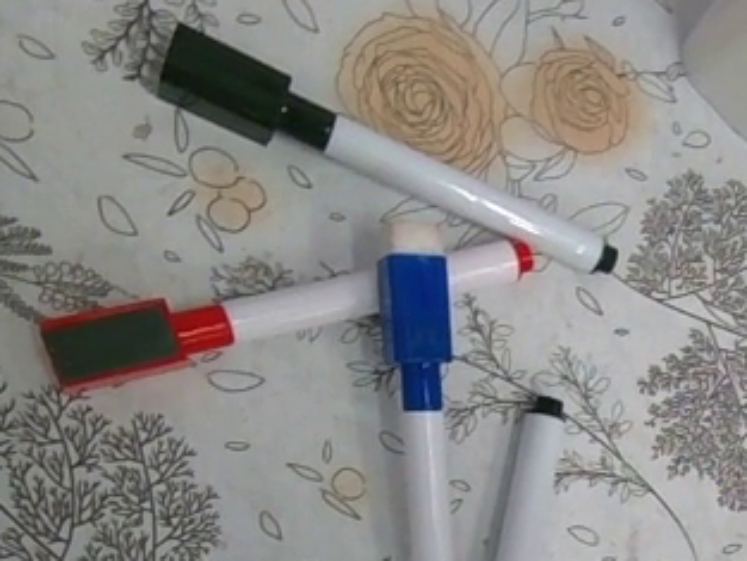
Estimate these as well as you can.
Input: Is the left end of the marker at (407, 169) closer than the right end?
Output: Yep
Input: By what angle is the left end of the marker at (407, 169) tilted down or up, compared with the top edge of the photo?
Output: Up by 25°
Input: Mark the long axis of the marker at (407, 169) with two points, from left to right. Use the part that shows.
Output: (164, 58) and (615, 264)
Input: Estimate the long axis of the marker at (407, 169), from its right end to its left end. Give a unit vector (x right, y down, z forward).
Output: x=-0.93, y=-0.34, z=-0.16
